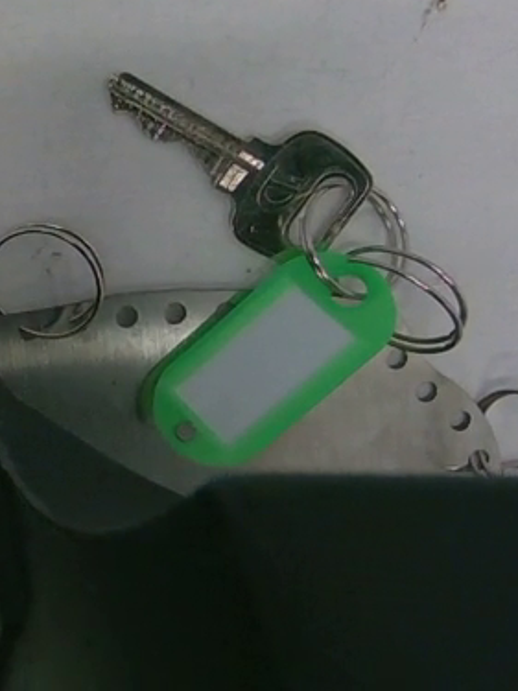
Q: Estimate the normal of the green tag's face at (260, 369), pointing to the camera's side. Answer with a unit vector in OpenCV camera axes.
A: (0.04, -0.16, -0.99)
